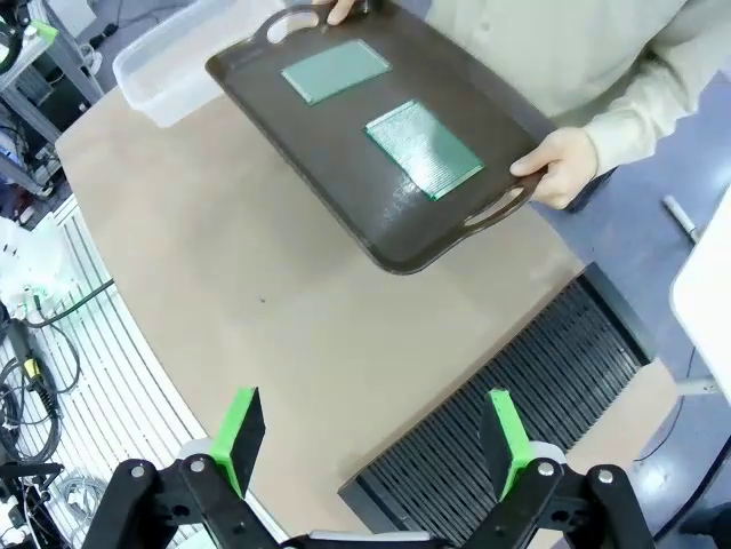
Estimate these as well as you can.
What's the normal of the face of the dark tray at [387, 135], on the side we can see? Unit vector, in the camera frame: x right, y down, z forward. [0.03, -0.35, -0.94]
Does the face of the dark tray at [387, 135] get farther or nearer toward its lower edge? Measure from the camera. Nearer
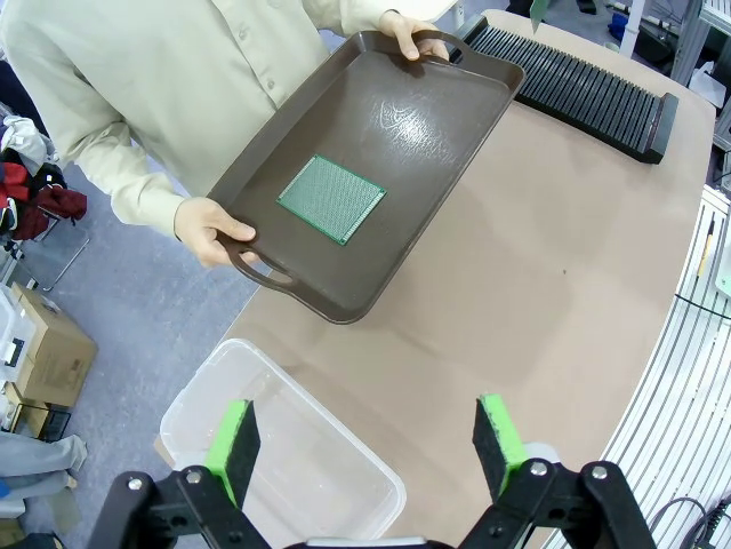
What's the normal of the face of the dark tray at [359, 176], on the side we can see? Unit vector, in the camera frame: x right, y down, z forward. [-0.27, -0.35, -0.90]
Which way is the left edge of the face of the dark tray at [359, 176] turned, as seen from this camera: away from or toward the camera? Away
